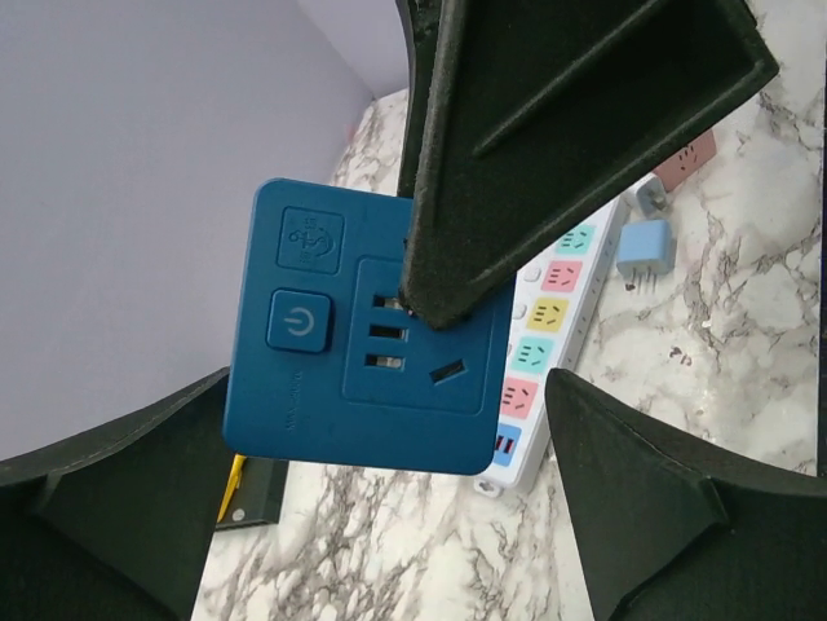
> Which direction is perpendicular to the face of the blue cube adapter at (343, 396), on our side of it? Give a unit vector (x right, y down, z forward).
x=0.13, y=0.02, z=-0.99
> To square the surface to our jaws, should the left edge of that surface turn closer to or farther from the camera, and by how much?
Turn it 8 deg farther from the camera
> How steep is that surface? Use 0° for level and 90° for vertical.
55 deg
